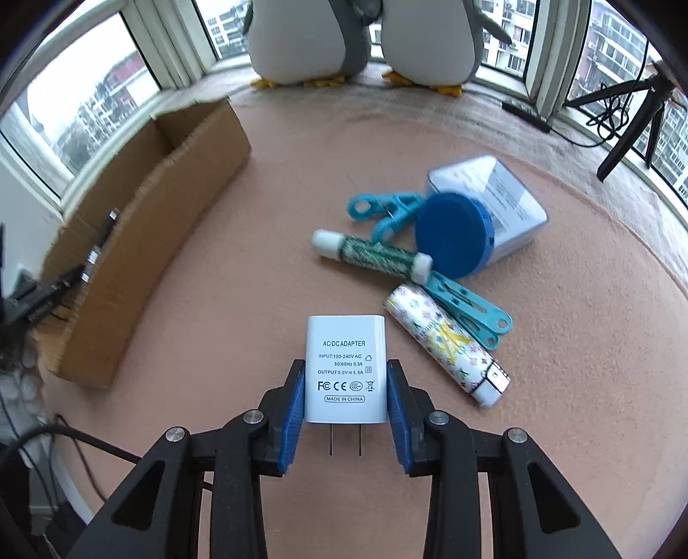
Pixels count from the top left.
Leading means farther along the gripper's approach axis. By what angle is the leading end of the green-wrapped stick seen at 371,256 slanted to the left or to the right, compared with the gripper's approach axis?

64° left.

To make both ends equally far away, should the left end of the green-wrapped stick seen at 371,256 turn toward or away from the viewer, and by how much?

Turn it 20° toward the viewer.

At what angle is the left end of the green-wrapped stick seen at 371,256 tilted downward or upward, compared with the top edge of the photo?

16° up.

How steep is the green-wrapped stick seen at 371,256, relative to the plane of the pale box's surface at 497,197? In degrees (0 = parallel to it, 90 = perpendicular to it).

7°.

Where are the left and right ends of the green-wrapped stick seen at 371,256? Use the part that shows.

311,239 and 431,274

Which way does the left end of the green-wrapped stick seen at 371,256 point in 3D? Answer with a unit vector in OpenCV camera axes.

[-0.87, -0.29, 0.39]

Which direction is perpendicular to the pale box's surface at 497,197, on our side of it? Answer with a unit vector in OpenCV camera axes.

[-0.13, -0.41, -0.90]

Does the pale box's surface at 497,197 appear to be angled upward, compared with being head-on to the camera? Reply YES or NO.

YES

